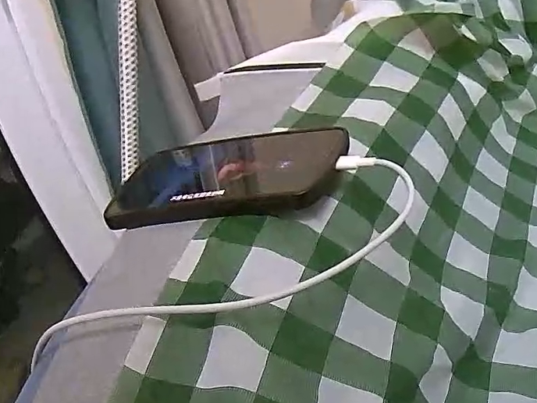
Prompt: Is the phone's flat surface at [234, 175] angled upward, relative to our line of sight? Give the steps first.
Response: Normal (right, down, forward): x=-0.28, y=-0.81, z=-0.51
Result: Yes.

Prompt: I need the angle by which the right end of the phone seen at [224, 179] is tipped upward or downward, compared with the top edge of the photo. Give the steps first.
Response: Ends: right [348, 162]; left [102, 204]
Result: Up by 10 deg.

